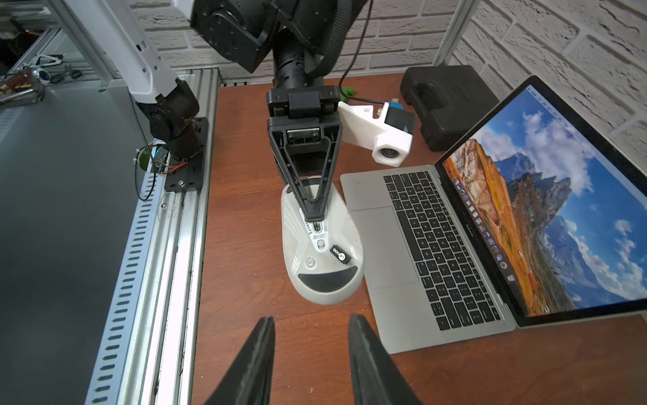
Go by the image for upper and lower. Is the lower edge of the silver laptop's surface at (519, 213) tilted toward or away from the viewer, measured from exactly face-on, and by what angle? 1 degree toward.
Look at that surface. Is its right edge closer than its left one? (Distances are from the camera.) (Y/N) Y
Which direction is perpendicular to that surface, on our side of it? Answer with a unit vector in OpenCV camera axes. [-0.92, -0.03, -0.38]
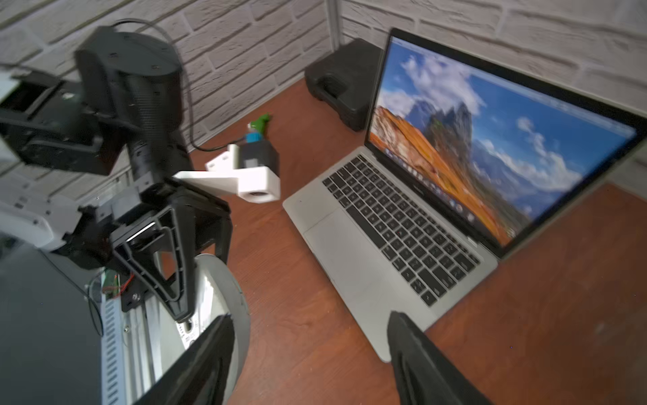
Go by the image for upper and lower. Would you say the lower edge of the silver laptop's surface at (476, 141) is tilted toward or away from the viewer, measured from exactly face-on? Away.
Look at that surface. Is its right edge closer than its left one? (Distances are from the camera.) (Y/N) Y
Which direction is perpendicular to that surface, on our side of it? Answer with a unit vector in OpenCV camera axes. [-0.84, 0.39, -0.37]
